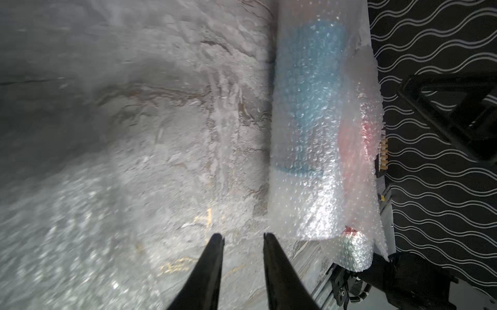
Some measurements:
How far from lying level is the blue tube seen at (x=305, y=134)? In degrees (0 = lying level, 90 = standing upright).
0 deg
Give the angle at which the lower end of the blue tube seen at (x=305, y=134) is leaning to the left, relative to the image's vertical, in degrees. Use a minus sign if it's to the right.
2
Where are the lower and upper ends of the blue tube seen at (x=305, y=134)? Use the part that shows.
(x=302, y=240) and (x=309, y=17)
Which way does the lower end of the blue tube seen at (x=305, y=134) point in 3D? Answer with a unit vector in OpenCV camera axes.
[-0.02, 1.00, 0.05]
